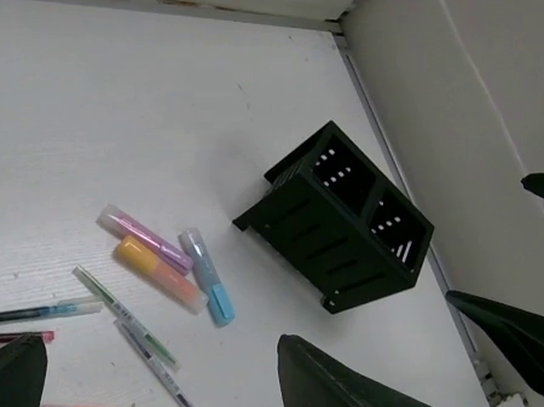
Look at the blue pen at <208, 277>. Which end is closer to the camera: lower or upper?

the lower end

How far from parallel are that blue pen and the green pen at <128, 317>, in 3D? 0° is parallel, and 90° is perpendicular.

30 degrees

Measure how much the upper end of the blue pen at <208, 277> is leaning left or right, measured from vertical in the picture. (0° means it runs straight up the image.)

left by 23 degrees

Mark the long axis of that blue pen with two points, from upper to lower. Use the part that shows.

<188, 229> and <227, 324>

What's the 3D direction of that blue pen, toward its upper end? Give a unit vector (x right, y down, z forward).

[-0.41, -0.86, 0.29]

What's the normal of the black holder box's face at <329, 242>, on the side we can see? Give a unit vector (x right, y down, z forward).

[-0.38, 0.61, -0.70]

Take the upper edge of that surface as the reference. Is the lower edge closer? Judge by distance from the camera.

no

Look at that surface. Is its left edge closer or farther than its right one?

farther

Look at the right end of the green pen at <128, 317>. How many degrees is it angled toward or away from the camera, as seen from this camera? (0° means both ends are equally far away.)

away from the camera by 6 degrees

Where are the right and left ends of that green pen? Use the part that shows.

<179, 367> and <76, 267>

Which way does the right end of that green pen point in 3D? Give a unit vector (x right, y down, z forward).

[0.67, 0.73, 0.14]

